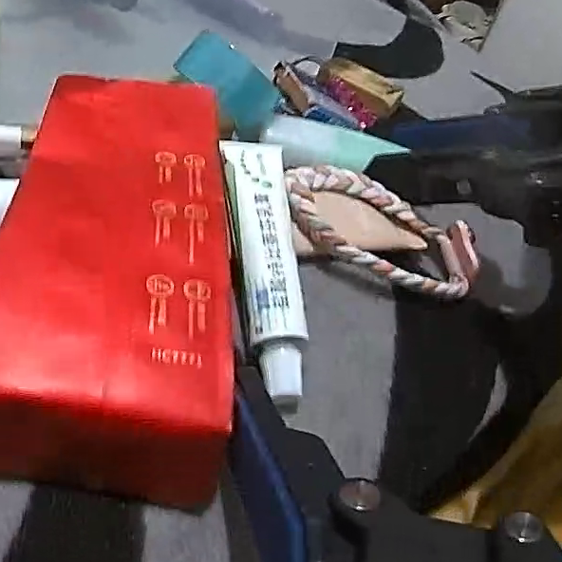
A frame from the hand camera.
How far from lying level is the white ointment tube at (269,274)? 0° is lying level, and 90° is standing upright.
11 degrees
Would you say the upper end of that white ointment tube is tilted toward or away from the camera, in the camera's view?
away from the camera
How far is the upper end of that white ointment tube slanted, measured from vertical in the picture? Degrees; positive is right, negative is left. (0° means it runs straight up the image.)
-8
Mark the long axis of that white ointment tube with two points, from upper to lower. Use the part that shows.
(247,137) and (285,411)
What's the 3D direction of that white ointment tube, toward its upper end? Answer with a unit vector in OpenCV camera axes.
x=-0.14, y=-0.87, z=0.48
